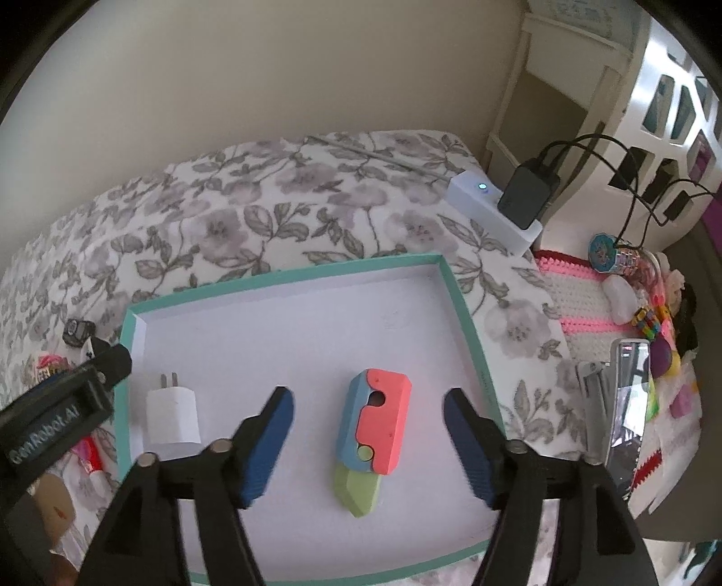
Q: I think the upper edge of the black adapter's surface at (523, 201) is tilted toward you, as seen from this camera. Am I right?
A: Yes
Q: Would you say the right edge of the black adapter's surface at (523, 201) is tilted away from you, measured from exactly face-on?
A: No
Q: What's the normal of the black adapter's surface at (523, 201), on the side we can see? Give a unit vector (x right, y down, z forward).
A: [-0.71, 0.62, -0.34]
